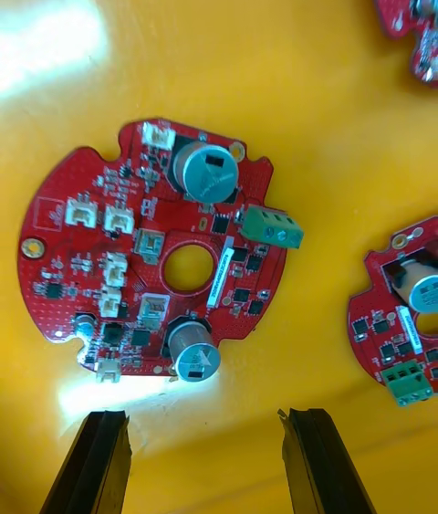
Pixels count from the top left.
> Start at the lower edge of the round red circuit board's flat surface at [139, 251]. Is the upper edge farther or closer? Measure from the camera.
closer
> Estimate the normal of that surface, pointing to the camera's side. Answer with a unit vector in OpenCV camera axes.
[0.32, 0.37, -0.87]
